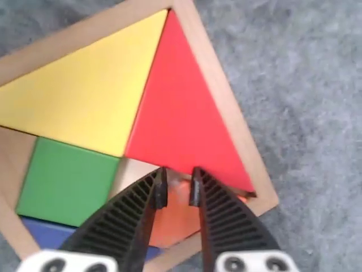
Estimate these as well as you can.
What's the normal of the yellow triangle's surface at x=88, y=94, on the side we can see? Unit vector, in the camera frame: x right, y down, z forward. [0.17, 0.08, -0.98]
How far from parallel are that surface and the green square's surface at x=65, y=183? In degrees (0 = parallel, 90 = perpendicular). 3°
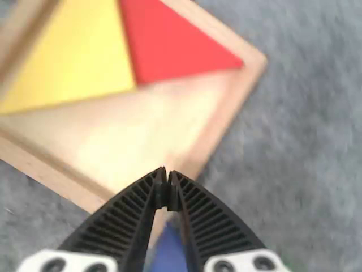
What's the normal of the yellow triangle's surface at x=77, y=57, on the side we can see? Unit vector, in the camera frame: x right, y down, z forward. [0.00, 0.01, -1.00]
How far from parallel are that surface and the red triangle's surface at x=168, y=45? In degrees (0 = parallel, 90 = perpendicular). 5°
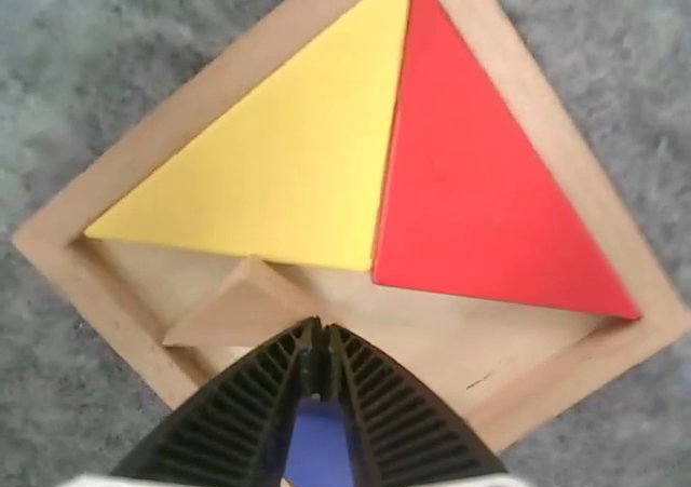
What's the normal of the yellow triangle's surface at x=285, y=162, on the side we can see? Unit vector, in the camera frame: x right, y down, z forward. [0.01, 0.18, -0.98]
